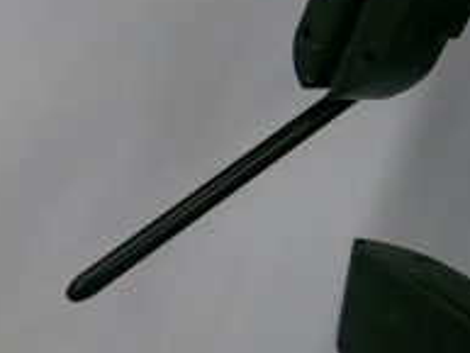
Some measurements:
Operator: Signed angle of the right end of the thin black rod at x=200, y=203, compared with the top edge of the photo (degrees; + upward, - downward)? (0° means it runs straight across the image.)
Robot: 36
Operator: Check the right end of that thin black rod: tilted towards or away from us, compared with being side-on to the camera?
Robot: away
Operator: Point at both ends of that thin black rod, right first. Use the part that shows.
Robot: x=348, y=94 and x=69, y=297
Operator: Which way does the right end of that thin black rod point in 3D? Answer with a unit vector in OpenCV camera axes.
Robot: [0.73, -0.55, 0.40]
